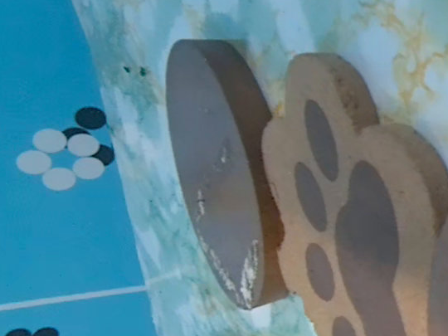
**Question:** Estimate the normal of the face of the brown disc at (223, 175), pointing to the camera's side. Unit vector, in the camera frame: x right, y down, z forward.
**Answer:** [-0.95, 0.18, -0.25]

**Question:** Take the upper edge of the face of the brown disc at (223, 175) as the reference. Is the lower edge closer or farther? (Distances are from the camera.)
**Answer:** farther

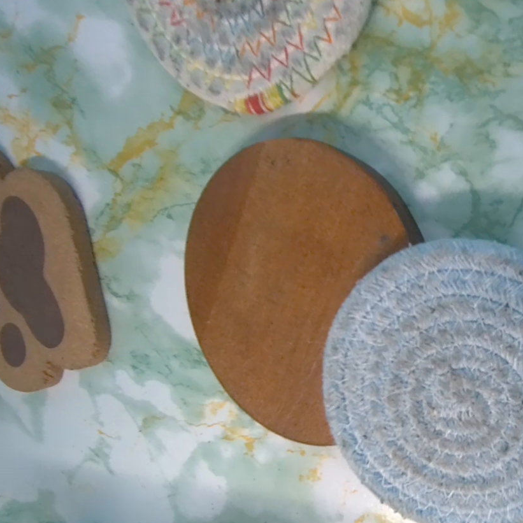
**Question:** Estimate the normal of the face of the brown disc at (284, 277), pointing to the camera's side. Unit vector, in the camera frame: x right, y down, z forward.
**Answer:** [-0.69, 0.08, -0.72]

